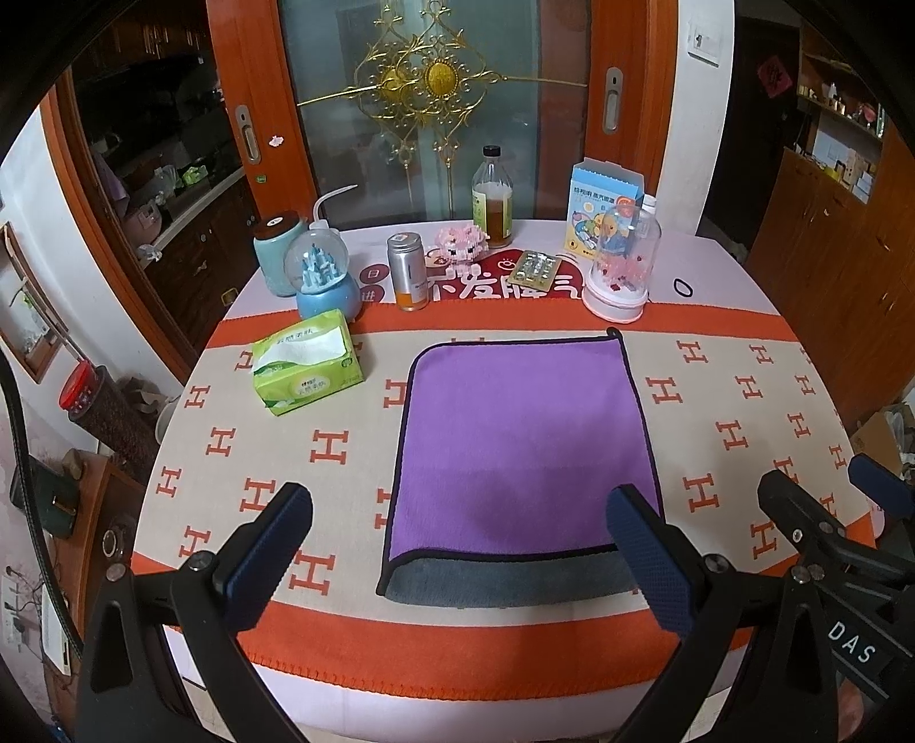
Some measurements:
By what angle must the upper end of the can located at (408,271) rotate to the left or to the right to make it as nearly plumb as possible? turn it to the left by 3 degrees
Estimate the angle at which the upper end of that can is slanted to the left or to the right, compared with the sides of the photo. to the left by 6 degrees
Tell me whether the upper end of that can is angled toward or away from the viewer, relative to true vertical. away from the viewer
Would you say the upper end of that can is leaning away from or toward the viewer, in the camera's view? toward the viewer
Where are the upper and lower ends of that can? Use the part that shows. (403,232) and (412,310)
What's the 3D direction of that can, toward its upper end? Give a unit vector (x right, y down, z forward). [-0.03, -0.75, -0.66]
